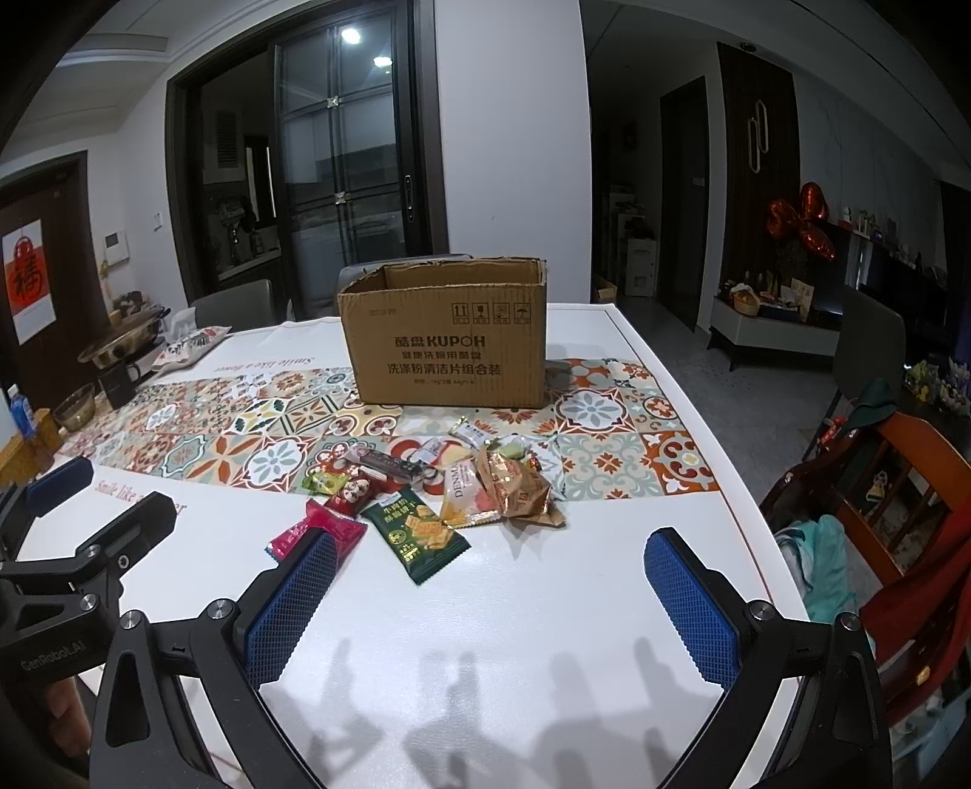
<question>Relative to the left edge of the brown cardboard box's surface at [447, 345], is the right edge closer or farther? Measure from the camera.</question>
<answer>Closer</answer>
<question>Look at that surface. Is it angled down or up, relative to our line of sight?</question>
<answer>Down</answer>
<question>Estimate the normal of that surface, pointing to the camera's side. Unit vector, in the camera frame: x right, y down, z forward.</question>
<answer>(-0.14, 0.54, -0.83)</answer>
